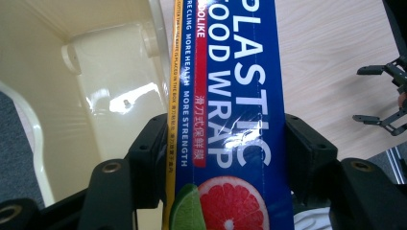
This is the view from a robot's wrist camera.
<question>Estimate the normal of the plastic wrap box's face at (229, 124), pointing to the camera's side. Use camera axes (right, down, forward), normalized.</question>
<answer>(0.08, -0.27, -0.96)</answer>
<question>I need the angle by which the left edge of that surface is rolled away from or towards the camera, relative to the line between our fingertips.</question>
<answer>5° towards</answer>
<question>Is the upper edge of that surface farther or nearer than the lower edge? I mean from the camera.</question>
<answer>farther</answer>
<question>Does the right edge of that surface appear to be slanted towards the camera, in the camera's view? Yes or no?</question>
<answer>no</answer>
